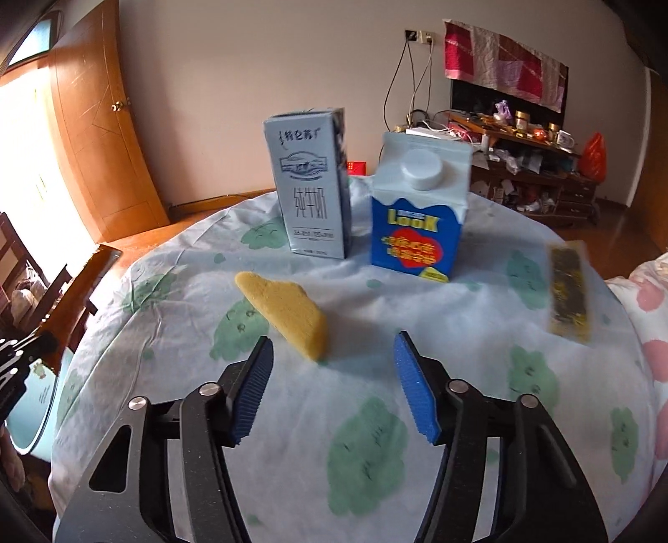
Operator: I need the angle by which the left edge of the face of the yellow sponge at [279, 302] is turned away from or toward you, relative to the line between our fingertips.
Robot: away from me by 5°
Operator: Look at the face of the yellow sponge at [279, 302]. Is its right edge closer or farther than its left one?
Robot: closer
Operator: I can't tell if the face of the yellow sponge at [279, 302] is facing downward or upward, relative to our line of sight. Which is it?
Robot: upward
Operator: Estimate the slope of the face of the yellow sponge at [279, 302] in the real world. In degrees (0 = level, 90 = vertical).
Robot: 2°
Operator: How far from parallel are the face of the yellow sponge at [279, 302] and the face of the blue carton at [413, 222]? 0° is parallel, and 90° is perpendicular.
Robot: 86°
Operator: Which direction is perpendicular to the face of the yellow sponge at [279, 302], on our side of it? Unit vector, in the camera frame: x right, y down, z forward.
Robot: [-0.08, -0.68, -0.72]
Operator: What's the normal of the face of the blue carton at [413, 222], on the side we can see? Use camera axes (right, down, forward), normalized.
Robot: [-0.40, 0.64, -0.66]
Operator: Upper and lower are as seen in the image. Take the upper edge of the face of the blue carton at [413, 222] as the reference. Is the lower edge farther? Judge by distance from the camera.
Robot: yep
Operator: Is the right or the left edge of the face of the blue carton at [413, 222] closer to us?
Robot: the right edge
